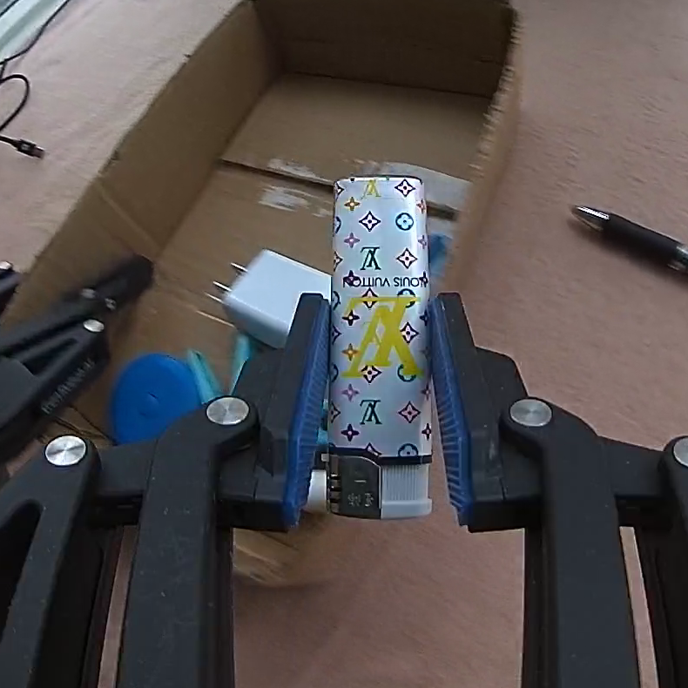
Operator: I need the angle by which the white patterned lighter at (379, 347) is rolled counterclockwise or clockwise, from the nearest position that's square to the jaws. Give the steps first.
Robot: Ends: upper (385, 176); lower (372, 517)
Axis, lower to upper (right, down, forward): [0.05, -0.99, 0.10]
Fingers: [0.06, -0.55, 0.83]
Result: Clockwise by 3°.
